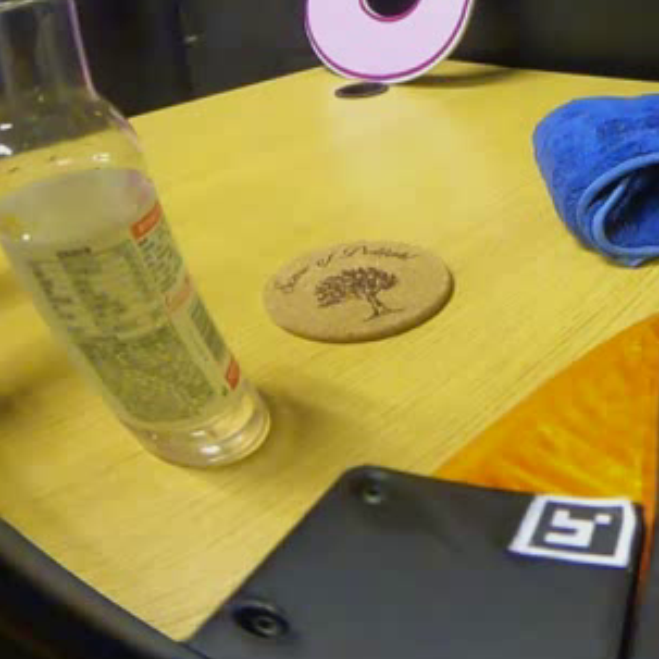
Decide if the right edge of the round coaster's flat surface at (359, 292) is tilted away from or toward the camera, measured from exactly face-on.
Toward the camera.
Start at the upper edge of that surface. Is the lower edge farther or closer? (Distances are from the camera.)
Closer.
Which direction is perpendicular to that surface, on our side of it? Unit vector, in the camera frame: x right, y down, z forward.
(-0.28, -0.77, -0.58)
